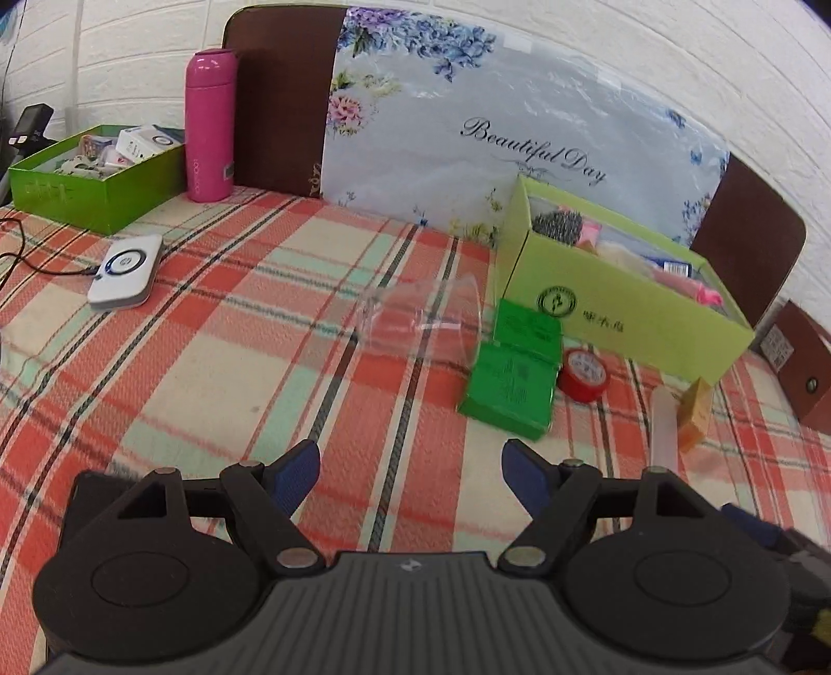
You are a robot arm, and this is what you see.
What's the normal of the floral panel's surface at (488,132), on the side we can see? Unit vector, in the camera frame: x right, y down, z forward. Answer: [-0.16, 0.62, -0.77]
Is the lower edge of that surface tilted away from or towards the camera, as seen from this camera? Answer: Away
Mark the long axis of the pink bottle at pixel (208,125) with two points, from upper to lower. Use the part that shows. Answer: (213,48) and (208,202)
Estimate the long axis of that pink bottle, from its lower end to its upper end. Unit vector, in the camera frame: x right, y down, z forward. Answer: [0.23, -0.72, -0.66]
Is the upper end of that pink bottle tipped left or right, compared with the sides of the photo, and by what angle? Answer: 2 deg right
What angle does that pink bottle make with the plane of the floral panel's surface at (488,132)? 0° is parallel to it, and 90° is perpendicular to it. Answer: 2 deg
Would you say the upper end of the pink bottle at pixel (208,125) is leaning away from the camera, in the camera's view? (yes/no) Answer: No
